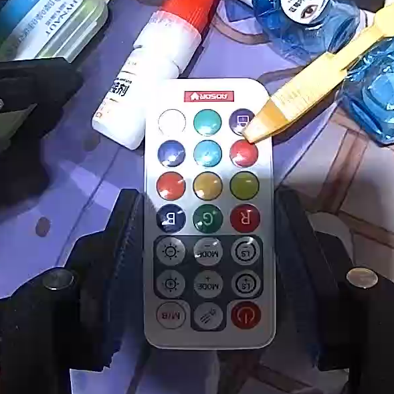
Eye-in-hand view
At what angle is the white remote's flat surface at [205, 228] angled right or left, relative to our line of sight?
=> 3° left
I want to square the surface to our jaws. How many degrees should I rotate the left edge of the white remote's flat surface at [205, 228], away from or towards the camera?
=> turn it 3° towards the camera
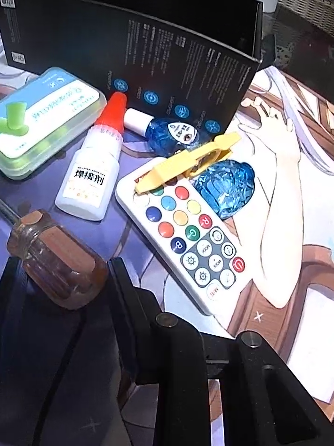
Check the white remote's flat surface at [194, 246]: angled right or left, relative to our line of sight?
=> right
